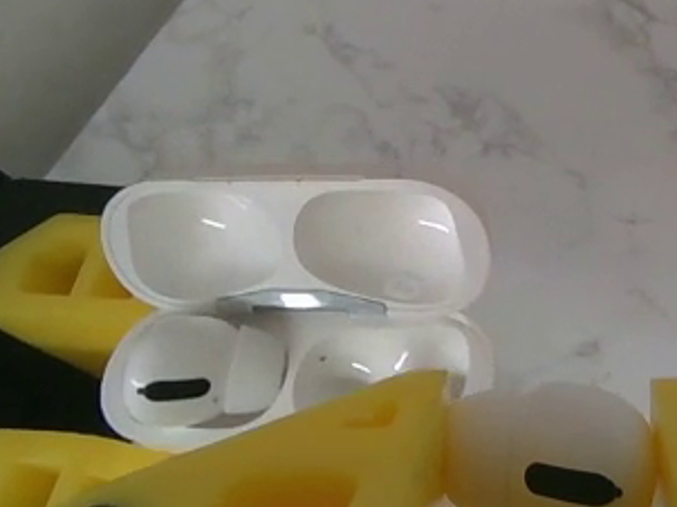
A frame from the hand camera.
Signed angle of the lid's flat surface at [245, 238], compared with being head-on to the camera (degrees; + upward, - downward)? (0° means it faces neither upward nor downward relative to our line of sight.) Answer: -31
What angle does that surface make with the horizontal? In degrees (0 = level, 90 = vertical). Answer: 50°
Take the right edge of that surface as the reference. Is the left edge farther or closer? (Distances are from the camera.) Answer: farther
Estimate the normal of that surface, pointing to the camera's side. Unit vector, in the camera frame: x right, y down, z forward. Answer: [-0.36, 0.48, -0.80]
